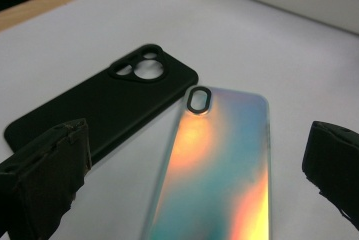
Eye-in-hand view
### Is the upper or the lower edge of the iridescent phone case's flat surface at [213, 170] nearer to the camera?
lower

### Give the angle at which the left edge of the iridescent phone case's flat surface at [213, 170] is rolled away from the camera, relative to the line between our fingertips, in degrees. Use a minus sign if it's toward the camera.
0

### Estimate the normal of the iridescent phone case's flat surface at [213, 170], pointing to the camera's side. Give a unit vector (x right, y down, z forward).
[0.02, -0.58, -0.81]

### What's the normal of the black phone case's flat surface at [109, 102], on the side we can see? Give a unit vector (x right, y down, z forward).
[0.03, -0.58, -0.81]

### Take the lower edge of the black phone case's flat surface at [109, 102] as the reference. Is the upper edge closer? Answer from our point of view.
no

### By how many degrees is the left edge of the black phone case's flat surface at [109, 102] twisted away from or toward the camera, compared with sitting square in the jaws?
1° toward

